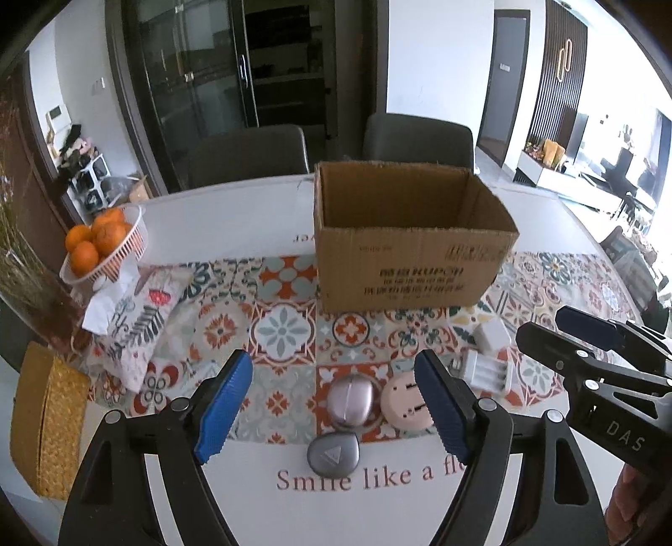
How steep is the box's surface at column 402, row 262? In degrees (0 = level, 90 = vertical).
89°

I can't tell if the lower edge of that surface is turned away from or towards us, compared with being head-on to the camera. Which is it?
away from us

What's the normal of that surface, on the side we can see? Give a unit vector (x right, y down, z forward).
x=0.02, y=0.77, z=-0.64

